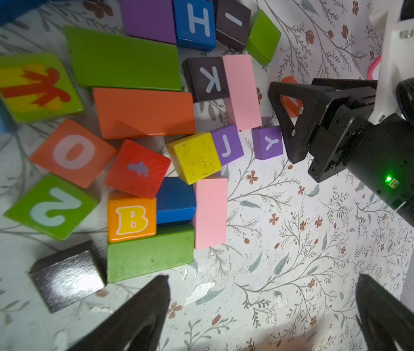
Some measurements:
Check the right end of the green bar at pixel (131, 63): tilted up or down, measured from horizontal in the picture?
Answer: down
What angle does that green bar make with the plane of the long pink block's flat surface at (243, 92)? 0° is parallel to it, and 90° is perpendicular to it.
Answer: 0°
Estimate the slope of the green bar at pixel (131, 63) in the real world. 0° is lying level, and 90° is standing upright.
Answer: 1°
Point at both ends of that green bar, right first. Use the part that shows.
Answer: (180, 70) and (69, 54)
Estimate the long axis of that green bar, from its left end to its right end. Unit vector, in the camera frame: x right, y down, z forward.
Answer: [0.94, -0.13, 0.30]
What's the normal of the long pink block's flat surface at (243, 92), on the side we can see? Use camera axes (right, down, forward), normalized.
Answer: [0.32, 0.17, -0.93]
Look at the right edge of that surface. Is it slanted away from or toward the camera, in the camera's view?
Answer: away from the camera
